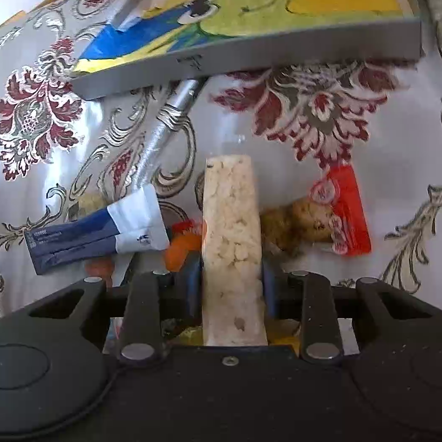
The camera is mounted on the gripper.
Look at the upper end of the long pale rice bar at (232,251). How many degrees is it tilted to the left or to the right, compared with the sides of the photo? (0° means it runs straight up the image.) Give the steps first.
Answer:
Ends: upper (228,155); lower (236,346)
Result: left by 2°
